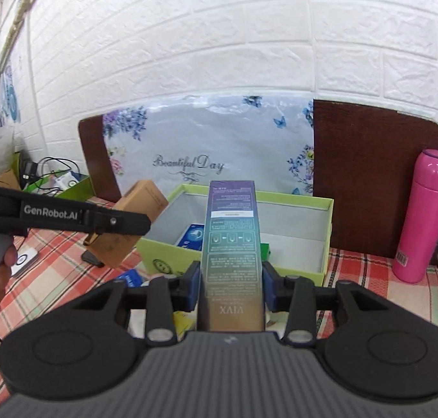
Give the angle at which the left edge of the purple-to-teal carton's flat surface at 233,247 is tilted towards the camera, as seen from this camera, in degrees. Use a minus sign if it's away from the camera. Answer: -3
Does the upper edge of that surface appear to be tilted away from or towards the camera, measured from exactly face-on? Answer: away from the camera
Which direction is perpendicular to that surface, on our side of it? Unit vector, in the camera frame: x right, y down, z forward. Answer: x=-0.09, y=-0.73, z=-0.68
